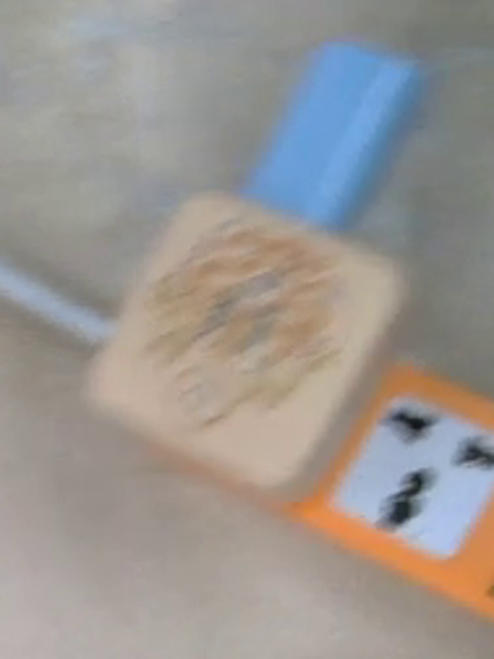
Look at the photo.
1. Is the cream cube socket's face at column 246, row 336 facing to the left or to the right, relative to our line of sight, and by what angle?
left by 5 deg
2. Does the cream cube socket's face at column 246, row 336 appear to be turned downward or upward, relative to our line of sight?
up
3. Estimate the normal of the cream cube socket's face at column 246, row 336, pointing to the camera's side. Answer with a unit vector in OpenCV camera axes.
(-0.09, -0.18, -0.98)
